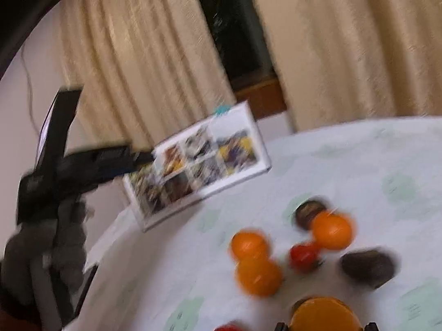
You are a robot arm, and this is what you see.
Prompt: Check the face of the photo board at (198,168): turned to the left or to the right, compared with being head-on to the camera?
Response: To the left

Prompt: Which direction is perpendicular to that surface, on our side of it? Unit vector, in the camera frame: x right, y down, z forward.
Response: x=-0.21, y=0.00, z=-0.98

